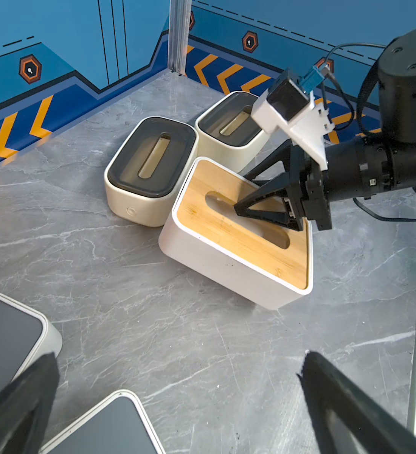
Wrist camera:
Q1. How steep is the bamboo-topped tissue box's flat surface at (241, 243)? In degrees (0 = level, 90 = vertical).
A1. 13°

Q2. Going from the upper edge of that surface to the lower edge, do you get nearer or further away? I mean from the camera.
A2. Nearer

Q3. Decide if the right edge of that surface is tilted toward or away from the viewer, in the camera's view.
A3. Away from the viewer

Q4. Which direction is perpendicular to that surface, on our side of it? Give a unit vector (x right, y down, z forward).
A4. [0.37, -0.49, -0.79]

